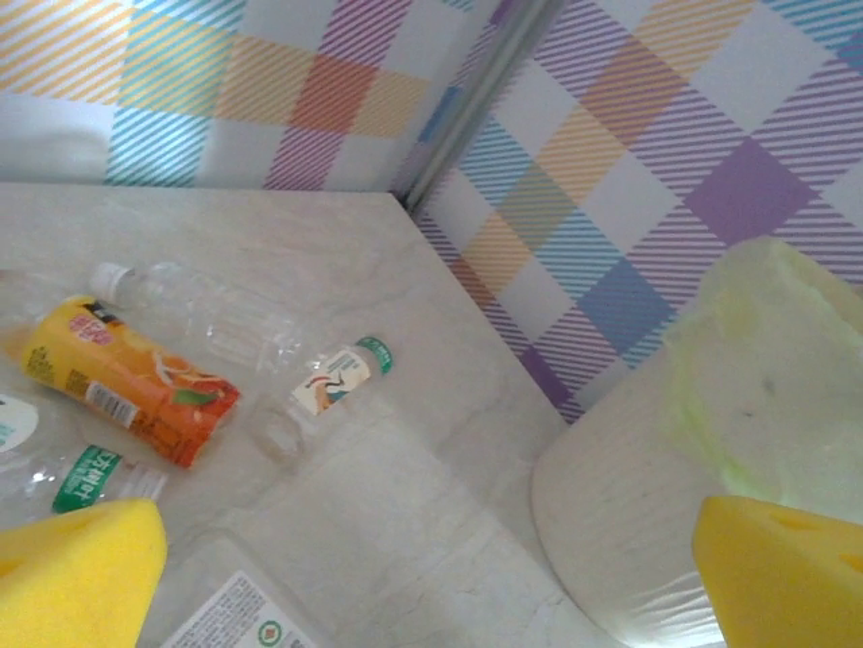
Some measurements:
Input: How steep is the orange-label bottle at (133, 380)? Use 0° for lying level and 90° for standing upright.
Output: 1 deg.
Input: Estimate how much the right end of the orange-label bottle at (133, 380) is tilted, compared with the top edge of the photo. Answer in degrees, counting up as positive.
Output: -31
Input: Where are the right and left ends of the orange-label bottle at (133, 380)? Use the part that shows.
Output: (216, 430) and (39, 324)
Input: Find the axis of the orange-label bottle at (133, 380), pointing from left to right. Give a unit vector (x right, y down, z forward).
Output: x=0.83, y=0.54, z=0.12
